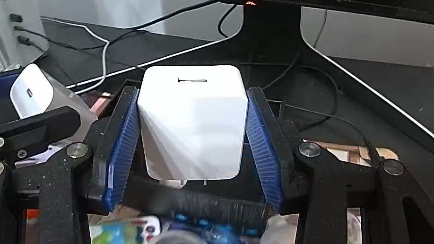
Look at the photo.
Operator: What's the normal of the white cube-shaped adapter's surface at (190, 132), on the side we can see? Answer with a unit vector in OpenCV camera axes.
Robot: [0.09, 0.64, -0.77]
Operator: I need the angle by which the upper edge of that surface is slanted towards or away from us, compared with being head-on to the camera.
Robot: towards us by 42°
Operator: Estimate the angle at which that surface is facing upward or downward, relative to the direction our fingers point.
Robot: downward by 5°
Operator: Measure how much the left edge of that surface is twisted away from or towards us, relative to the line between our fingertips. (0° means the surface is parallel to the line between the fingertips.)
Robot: towards us by 1°
